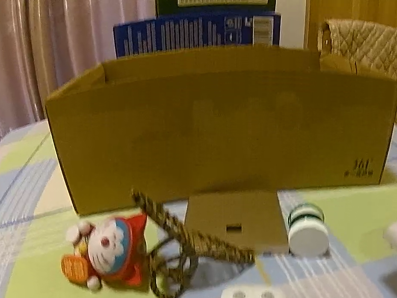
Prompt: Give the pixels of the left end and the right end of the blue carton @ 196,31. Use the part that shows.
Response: 114,42 and 279,30

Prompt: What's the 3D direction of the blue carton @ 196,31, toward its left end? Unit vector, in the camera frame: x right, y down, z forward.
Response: (-0.99, 0.12, -0.10)

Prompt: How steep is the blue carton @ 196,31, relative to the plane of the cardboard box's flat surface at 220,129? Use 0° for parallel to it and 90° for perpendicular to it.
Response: 5°

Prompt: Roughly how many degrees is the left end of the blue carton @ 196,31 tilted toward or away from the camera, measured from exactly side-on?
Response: 7° toward the camera

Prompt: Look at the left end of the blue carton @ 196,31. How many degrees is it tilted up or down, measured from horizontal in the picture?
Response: 4° down

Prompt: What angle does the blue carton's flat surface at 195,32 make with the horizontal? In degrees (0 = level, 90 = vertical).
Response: 89°

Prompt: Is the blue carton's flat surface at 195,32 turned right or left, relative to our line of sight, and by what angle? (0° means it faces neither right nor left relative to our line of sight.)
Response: 7° right

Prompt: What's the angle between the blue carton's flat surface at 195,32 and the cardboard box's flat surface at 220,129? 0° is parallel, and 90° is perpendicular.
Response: 5°

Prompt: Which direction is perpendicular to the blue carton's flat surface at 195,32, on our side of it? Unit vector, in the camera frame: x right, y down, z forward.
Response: (0.14, 0.39, -0.91)

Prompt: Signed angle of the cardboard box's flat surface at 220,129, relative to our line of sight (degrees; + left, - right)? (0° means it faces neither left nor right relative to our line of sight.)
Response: -7

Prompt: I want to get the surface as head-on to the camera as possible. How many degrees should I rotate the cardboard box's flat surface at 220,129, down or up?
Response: turn it 21° up

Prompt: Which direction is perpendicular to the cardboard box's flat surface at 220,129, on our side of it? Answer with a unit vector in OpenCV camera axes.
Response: (0.06, 0.41, -0.91)

